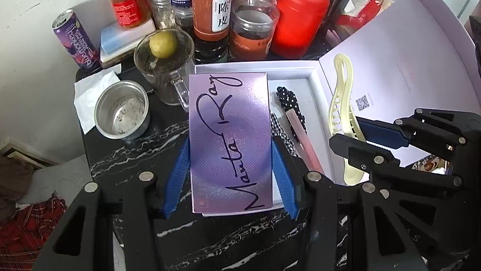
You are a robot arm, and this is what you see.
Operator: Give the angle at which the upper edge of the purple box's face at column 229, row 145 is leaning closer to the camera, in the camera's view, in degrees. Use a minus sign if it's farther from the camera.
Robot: 3
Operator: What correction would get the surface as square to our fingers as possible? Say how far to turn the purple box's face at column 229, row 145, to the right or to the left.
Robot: turn it 2° to the left
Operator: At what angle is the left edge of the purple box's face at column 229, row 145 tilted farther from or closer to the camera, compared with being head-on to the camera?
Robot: 3° closer to the camera
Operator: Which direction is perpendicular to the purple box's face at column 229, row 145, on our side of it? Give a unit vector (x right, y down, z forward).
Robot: (0.11, 0.00, -0.99)
